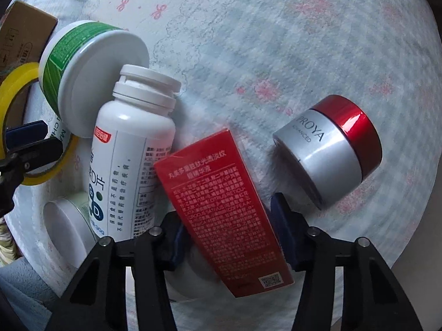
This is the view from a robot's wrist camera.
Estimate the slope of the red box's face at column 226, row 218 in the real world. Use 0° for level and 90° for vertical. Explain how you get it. Normal (right, down, forward): [-0.13, 0.22, -0.97]
Up: [-0.09, 0.18, -0.98]
Result: 3°
